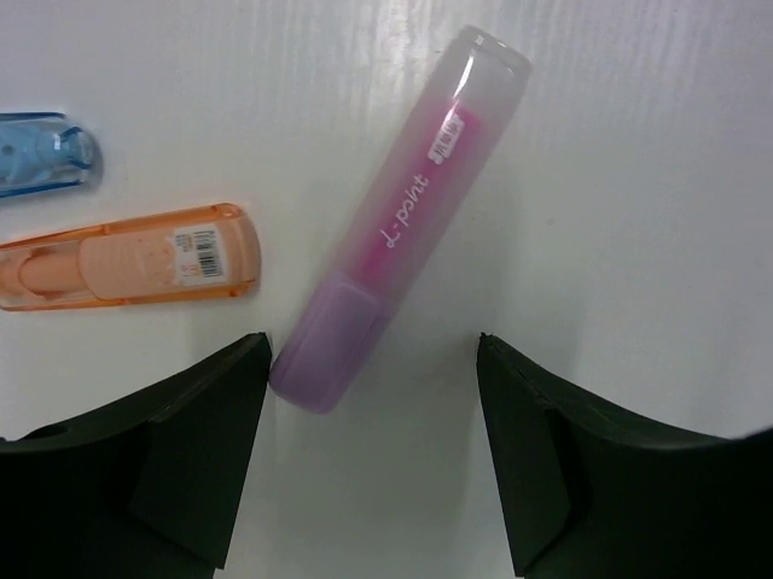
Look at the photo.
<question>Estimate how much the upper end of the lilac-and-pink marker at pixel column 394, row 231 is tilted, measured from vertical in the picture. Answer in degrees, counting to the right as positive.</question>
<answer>30</answer>
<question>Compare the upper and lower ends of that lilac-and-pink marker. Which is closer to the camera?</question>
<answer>upper</answer>
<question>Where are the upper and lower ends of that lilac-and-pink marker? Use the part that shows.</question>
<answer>column 502, row 42 and column 295, row 404</answer>
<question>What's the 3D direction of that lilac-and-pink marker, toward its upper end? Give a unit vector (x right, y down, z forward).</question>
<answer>(0.49, -0.84, -0.23)</answer>
